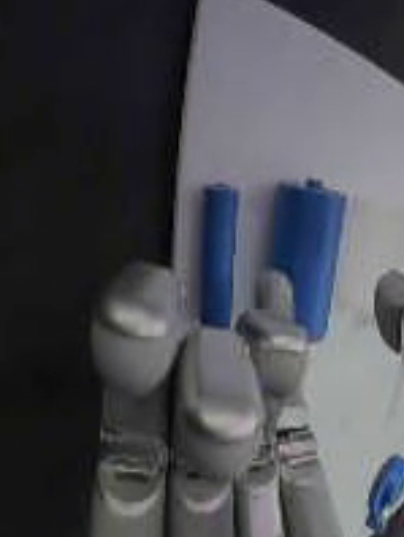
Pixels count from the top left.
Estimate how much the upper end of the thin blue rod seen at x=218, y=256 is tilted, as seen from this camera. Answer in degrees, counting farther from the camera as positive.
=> -14
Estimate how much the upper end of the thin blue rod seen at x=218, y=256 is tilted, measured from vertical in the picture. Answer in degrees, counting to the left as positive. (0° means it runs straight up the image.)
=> -3
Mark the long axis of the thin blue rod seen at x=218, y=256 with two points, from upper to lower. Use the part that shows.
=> x=222, y=183 and x=215, y=329
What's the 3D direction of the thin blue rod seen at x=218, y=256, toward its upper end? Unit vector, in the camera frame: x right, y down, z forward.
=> (0.03, -0.97, -0.26)
